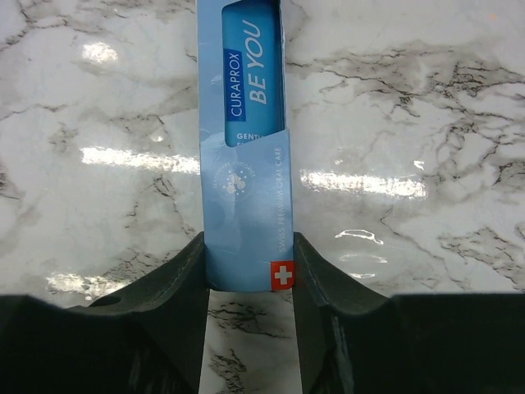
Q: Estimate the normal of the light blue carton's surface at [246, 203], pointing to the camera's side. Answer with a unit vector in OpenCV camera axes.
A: x=-0.01, y=-0.07, z=-1.00
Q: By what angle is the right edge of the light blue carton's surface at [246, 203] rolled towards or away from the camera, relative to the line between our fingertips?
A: 0°
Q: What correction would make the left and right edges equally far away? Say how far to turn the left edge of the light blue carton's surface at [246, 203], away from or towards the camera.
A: turn it towards the camera by 3°
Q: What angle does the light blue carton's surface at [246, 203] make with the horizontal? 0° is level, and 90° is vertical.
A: 1°
